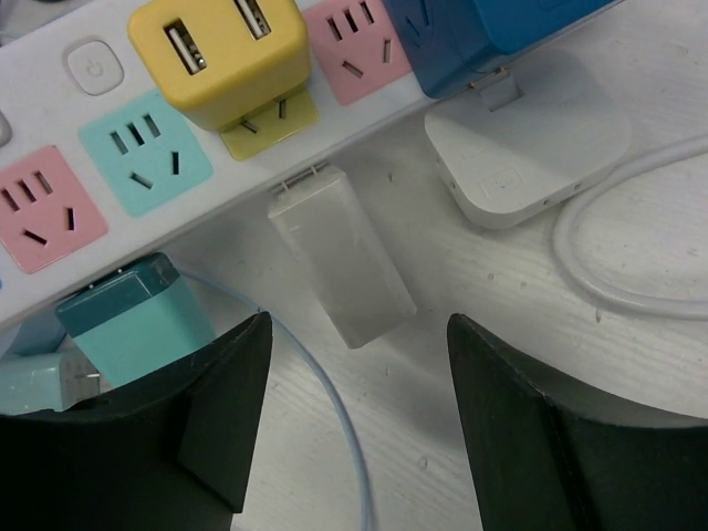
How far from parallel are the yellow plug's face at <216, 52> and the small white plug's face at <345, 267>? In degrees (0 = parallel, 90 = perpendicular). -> 8 degrees.
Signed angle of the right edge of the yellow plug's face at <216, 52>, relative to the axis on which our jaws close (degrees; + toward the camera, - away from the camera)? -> -5
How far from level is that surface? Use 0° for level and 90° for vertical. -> 30 degrees.
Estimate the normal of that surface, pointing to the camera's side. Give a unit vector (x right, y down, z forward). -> [0.07, 0.20, -0.98]
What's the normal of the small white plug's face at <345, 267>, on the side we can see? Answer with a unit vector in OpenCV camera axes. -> [0.05, 0.33, -0.94]
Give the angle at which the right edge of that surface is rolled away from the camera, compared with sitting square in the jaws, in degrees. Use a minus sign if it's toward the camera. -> 4
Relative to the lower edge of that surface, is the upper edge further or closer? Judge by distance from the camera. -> Closer.
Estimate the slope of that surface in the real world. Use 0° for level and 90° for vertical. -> 35 degrees.
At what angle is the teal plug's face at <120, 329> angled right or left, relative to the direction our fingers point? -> 7 degrees right.
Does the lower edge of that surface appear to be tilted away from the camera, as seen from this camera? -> Yes.
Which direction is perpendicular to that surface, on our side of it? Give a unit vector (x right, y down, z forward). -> [0.08, 0.24, -0.97]
